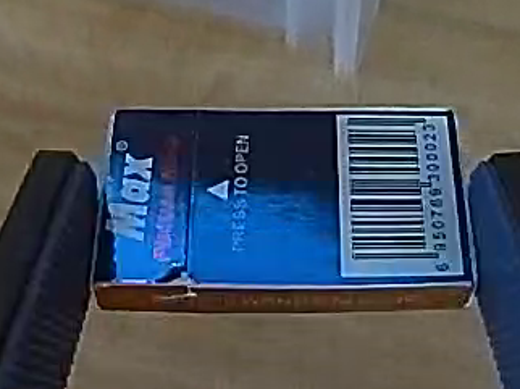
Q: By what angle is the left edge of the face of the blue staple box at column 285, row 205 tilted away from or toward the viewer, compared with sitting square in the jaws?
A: 1 deg away from the viewer
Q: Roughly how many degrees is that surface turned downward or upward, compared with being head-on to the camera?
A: 29 deg upward
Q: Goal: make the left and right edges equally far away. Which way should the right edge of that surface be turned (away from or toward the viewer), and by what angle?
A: 0 deg
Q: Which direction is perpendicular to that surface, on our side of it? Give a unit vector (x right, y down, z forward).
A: [-0.02, -0.49, -0.87]
